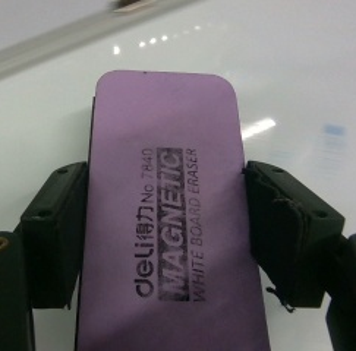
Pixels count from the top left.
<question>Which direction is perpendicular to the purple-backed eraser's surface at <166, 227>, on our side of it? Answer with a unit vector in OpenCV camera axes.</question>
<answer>(0.16, -0.40, -0.90)</answer>
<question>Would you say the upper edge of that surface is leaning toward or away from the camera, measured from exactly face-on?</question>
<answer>away from the camera</answer>
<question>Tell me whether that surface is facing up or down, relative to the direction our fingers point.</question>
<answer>up</answer>
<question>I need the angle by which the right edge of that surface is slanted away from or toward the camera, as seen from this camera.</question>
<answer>away from the camera by 8°</answer>
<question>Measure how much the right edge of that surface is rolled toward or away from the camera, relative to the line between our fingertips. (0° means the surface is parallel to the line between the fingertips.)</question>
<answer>away from the camera by 2°</answer>
